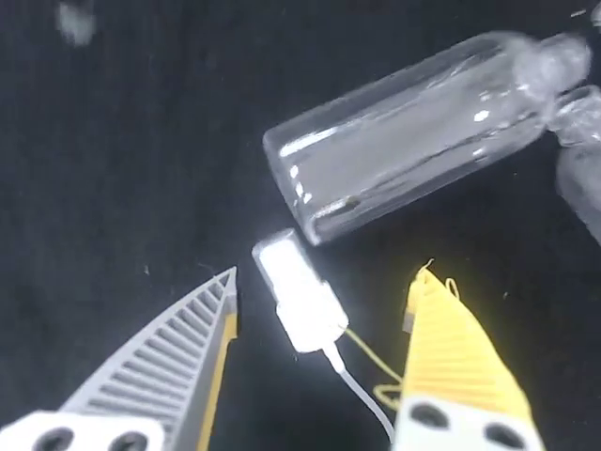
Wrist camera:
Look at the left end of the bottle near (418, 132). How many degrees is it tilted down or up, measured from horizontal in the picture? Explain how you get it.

Ends: left (284, 198); right (588, 48)
Result: 26 deg down

